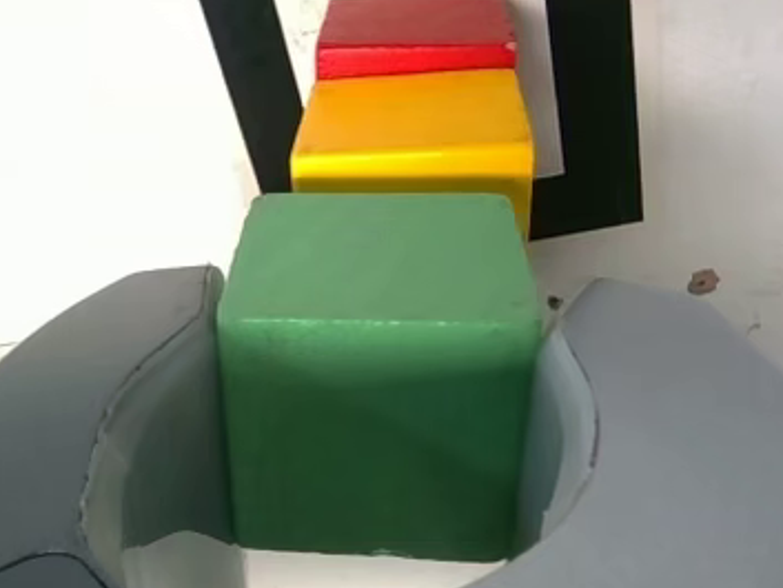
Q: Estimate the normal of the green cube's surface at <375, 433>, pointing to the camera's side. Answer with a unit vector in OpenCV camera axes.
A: x=-0.02, y=0.36, z=-0.93
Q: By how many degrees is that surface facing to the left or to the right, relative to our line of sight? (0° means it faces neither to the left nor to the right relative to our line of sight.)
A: Left by 2 deg
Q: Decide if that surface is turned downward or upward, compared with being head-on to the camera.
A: Down
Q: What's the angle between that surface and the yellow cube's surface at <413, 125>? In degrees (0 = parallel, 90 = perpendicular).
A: 80 deg
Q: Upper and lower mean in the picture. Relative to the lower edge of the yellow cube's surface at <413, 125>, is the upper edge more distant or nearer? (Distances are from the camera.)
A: More distant
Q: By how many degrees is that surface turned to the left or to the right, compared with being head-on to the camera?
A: Left by 5 deg
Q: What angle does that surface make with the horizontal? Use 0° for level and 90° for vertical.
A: 89 deg
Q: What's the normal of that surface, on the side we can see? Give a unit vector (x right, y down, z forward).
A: x=-0.03, y=-0.85, z=-0.52
